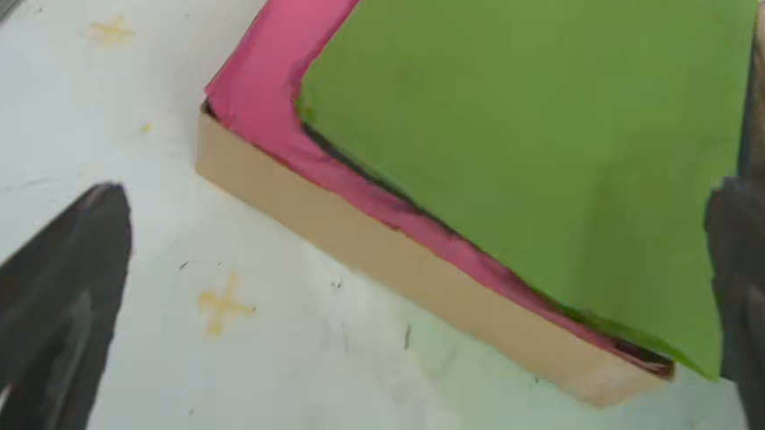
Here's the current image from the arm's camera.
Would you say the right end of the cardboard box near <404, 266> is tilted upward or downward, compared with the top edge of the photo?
downward
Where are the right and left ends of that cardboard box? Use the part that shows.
<664, 421> and <187, 136>
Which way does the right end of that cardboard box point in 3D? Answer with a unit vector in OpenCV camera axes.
x=0.89, y=0.45, z=0.07
